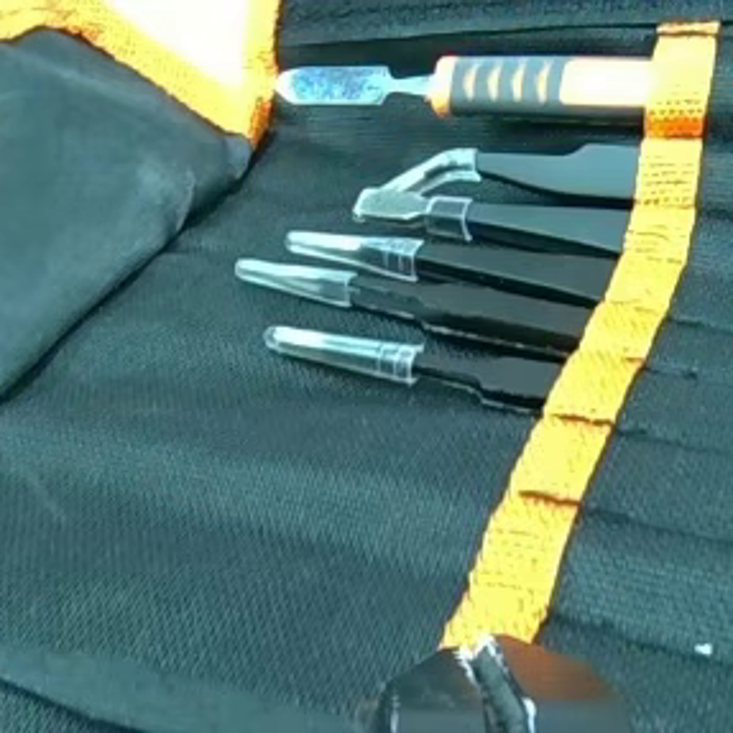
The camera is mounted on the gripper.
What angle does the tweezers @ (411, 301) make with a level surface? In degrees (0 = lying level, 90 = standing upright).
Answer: 2 degrees
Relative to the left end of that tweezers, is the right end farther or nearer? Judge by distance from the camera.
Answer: Nearer
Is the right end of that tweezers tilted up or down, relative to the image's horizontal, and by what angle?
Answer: Down by 11 degrees
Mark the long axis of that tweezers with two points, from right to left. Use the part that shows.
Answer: (584, 334) and (235, 268)
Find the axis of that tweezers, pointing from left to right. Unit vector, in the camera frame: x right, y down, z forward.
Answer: (0.86, 0.19, -0.48)
